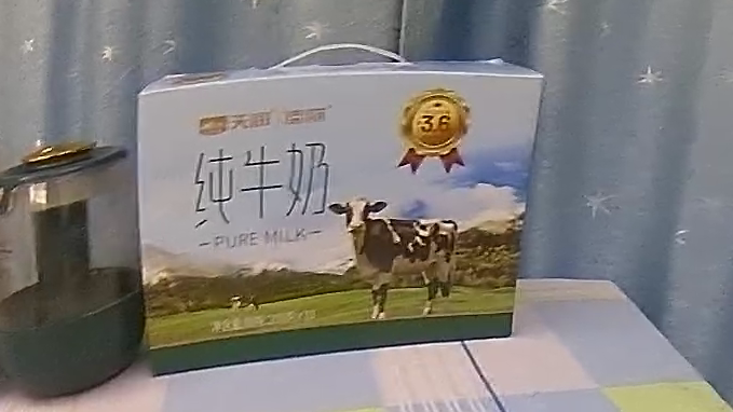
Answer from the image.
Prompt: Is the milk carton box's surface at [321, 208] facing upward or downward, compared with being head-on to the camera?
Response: Downward.

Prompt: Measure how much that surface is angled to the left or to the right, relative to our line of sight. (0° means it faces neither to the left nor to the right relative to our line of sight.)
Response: 3° to the right.

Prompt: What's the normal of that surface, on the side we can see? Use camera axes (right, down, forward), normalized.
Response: x=0.11, y=0.19, z=-0.98

